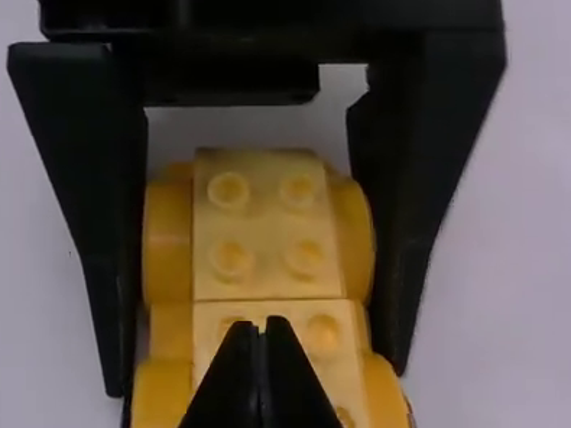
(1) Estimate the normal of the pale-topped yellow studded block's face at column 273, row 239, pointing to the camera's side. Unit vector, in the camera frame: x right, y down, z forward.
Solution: [0.12, -0.44, -0.89]
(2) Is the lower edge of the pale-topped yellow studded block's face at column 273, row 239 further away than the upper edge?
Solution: No
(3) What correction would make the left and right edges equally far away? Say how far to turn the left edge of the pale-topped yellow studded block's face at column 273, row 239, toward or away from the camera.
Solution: Turn it 6° away from the camera
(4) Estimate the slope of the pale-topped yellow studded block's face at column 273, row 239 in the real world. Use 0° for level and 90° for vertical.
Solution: 5°
